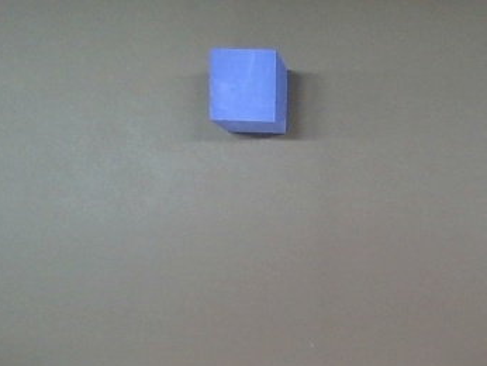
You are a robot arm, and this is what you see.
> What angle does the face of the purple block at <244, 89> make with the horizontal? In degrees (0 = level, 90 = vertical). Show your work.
Normal (right, down, forward): x=-0.18, y=-0.06, z=-0.98
Up: x=-0.23, y=-0.08, z=-0.97
Result: 3 degrees.
